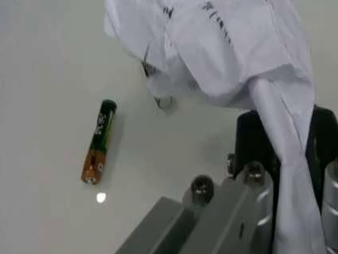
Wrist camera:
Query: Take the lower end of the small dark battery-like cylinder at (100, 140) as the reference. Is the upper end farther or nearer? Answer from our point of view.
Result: farther
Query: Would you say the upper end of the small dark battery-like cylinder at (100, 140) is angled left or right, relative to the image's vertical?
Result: right
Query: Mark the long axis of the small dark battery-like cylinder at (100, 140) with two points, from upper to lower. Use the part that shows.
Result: (109, 100) and (90, 184)
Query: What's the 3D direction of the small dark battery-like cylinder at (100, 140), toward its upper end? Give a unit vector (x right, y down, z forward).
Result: [0.12, -0.86, 0.49]
